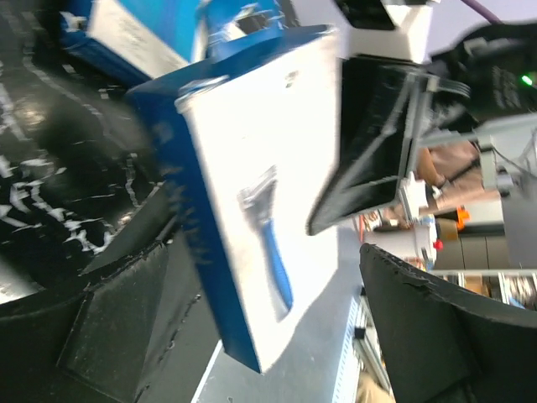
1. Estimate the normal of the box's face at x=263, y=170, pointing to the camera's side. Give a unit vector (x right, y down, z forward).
[0.80, 0.28, -0.53]
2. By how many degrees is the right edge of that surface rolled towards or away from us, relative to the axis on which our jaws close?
53 degrees away
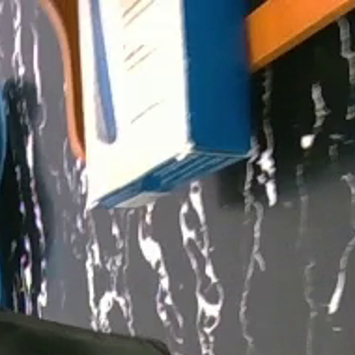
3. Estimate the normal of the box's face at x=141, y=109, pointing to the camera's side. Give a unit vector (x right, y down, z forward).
[-0.86, -0.03, -0.51]
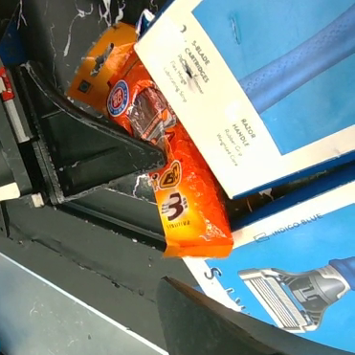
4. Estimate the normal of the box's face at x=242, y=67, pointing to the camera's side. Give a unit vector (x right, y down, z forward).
[-0.52, 0.39, -0.76]
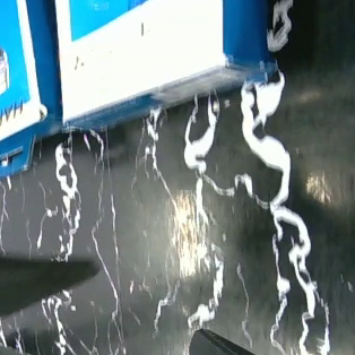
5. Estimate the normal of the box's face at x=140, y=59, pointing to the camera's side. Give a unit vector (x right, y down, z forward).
[-0.64, -0.03, -0.76]
